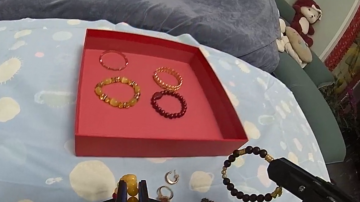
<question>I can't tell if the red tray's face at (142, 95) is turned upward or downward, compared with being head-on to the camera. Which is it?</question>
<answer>Up</answer>
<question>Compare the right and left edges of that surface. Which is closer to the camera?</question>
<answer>Left</answer>
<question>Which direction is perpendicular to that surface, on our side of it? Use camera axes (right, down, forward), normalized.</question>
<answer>(0.42, -0.65, -0.63)</answer>
